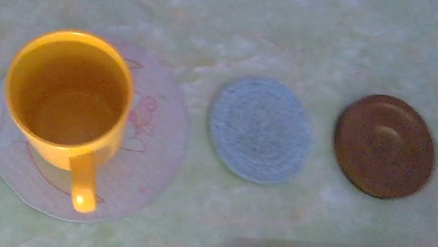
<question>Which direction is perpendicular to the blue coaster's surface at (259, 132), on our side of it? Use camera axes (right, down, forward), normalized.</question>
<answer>x=0.32, y=-0.30, z=-0.90</answer>
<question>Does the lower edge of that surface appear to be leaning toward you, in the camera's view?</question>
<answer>Yes</answer>
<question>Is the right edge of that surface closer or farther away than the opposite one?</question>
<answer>Farther away</answer>
